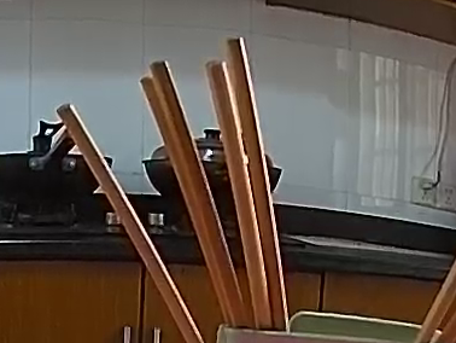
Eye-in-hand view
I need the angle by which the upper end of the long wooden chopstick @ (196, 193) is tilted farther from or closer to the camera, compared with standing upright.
Closer to the camera by 18 deg.
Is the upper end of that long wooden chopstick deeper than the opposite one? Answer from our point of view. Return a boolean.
False
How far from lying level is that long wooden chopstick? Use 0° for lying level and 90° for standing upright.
64 deg.
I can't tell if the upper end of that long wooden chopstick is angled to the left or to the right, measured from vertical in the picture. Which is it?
To the left.
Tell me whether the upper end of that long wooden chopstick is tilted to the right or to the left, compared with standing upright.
To the left.
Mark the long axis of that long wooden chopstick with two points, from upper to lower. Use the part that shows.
(150, 63) and (237, 325)
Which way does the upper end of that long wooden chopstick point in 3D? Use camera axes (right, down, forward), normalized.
x=-0.26, y=-0.93, z=-0.25
